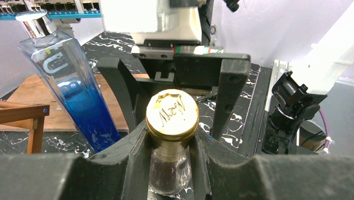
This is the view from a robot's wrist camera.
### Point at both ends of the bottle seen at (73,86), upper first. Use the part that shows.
(29,11) and (108,146)

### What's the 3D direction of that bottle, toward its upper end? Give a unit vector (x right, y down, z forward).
[-0.05, -0.72, -0.70]

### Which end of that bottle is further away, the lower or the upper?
Lower

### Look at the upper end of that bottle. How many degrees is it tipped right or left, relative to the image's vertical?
30 degrees left

